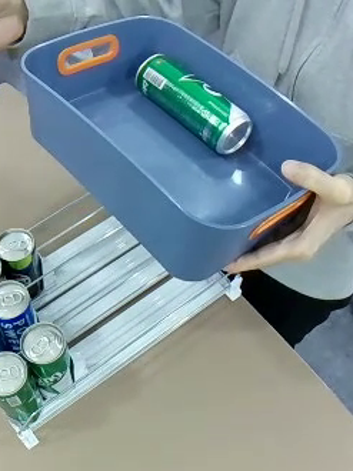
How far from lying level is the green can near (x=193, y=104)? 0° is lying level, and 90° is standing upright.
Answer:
2 degrees
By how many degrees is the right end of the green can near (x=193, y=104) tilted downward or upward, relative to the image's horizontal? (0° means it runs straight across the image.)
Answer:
downward by 36 degrees
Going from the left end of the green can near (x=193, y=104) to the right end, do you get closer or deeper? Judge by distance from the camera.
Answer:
closer
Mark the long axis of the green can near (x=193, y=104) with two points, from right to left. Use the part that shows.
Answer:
(x=244, y=143) and (x=139, y=66)
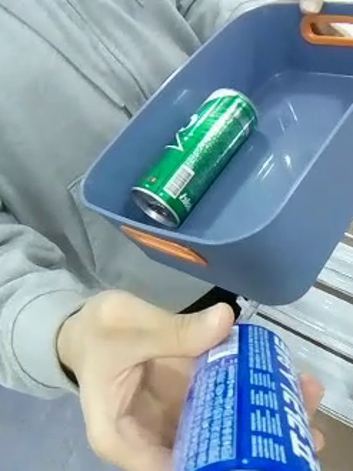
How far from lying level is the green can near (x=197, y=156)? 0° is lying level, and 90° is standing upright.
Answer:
2 degrees
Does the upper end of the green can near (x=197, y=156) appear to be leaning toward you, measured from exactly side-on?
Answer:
no
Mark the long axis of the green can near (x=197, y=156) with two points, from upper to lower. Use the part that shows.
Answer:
(x=244, y=96) and (x=152, y=218)
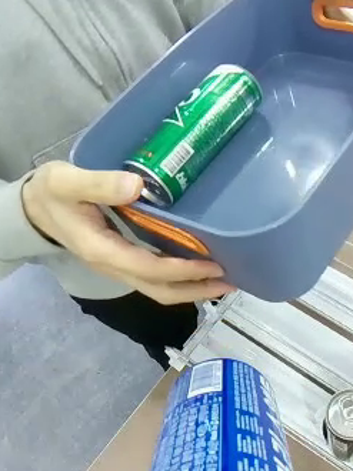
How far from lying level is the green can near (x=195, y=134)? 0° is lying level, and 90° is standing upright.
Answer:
2 degrees
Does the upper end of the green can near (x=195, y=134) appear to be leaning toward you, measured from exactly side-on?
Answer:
no
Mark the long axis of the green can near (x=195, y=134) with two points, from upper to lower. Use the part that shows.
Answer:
(x=250, y=73) and (x=142, y=197)
